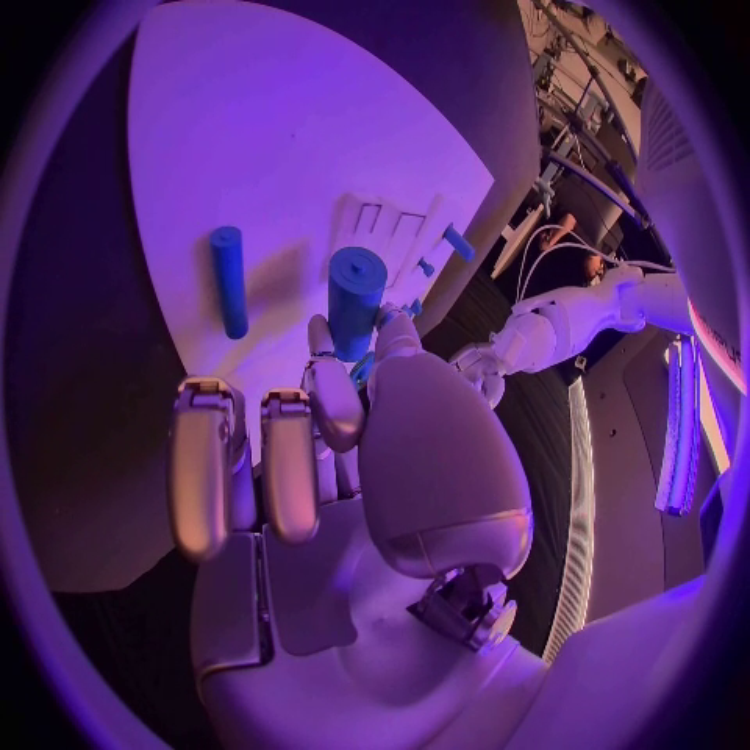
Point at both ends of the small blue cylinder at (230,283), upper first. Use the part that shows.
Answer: (223,226) and (240,338)
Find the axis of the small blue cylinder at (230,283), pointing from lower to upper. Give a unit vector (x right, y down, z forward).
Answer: [0.33, -0.53, -0.78]
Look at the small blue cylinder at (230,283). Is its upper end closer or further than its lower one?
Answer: Closer.
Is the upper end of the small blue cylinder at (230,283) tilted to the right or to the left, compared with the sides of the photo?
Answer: Left.
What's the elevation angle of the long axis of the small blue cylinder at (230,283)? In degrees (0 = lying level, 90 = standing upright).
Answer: 2°.
